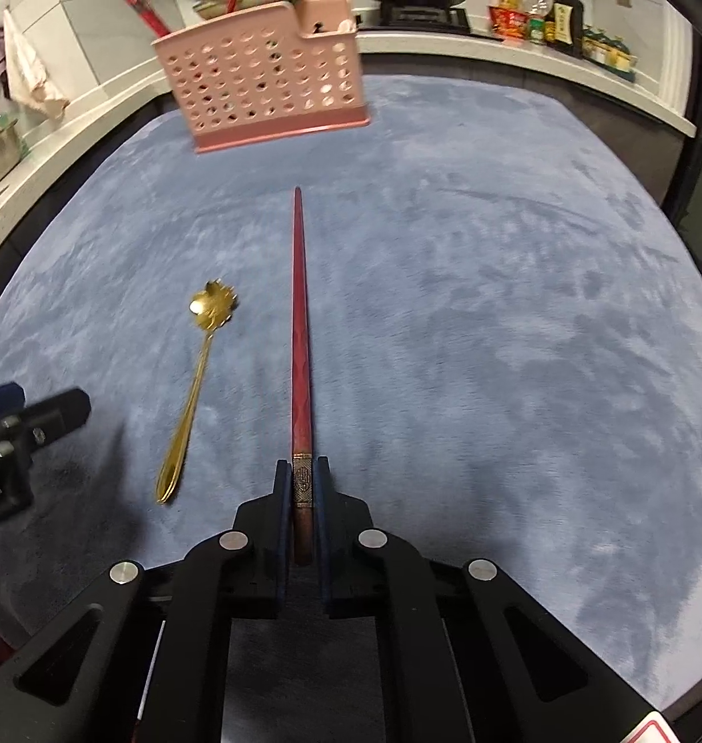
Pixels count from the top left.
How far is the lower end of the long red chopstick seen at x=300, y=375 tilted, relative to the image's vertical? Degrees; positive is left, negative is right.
-1

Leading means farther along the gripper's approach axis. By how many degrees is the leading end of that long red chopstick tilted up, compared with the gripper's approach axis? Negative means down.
42

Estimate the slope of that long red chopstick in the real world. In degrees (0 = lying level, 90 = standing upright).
6°.

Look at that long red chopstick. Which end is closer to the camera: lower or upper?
The lower end.

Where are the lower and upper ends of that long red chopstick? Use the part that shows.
x=303, y=564 and x=298, y=187

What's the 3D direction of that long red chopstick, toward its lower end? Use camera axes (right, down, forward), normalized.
[0.09, 0.82, -0.57]

